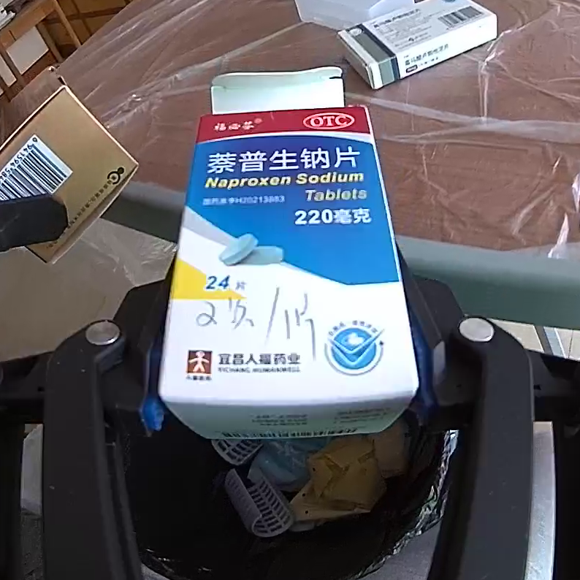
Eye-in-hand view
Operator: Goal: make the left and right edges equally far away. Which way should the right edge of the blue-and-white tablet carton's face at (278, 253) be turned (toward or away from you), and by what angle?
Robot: Turn it away from me by 6°.
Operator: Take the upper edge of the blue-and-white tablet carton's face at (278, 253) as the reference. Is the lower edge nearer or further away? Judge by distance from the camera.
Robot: Nearer.
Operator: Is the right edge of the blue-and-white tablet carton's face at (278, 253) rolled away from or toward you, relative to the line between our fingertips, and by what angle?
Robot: Toward by 5°.
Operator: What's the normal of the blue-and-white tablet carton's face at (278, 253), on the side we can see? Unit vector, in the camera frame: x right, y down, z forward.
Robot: (-0.07, -0.42, -0.90)
